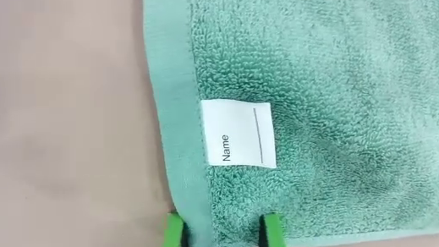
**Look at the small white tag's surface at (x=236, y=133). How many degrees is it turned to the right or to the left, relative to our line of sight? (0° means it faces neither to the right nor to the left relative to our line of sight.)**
4 degrees right

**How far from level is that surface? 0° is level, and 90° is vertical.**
1 degree

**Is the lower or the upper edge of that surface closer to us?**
upper

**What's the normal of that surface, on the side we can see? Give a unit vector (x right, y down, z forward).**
x=0.01, y=0.29, z=-0.96

